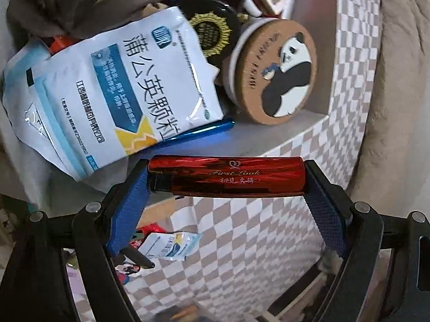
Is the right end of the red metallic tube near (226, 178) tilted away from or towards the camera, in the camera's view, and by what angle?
2 deg towards
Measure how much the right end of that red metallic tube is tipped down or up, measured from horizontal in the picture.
1 deg down
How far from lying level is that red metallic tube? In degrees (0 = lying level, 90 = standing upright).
39 deg
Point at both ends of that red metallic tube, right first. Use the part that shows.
(305, 176) and (147, 173)
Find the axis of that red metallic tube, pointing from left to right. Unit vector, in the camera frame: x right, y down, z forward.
(1.00, 0.02, -0.08)
